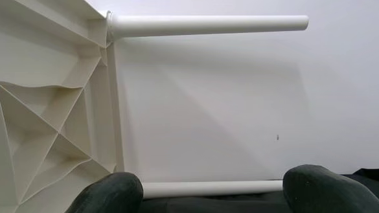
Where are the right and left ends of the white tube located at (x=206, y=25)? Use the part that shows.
(x=308, y=23) and (x=108, y=27)

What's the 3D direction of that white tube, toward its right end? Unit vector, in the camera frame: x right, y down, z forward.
[0.99, -0.06, 0.13]

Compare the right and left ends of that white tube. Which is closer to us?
The left end.

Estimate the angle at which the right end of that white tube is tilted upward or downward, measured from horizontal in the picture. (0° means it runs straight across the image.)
1° upward.

